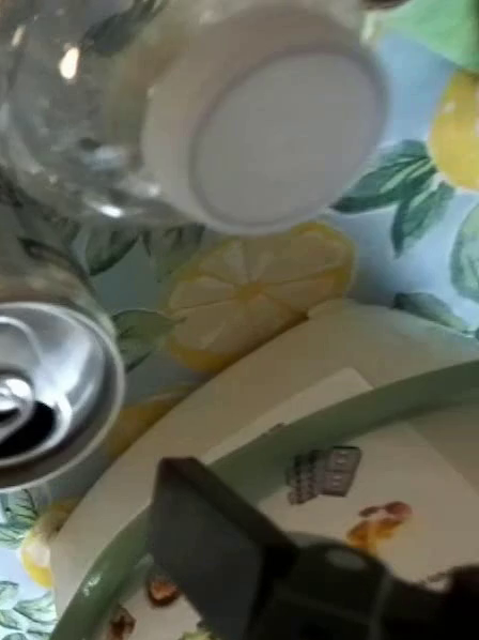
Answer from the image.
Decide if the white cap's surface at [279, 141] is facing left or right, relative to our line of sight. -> Right.
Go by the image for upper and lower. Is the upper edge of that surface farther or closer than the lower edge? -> Closer.
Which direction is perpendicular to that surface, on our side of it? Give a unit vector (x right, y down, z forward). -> [0.40, 0.54, -0.74]
